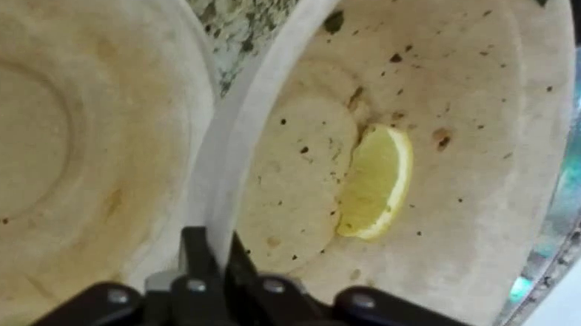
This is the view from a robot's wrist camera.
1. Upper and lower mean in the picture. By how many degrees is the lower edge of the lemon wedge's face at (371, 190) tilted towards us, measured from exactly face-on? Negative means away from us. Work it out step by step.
Normal (right, down, forward): (-0.30, 0.08, -0.95)
Result: -7
